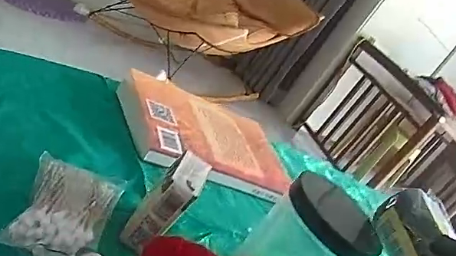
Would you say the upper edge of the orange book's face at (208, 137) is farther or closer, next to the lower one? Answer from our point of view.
farther

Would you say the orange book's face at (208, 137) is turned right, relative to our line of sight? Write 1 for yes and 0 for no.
1

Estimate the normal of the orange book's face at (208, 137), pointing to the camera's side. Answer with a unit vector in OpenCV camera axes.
(0.59, -0.71, -0.39)

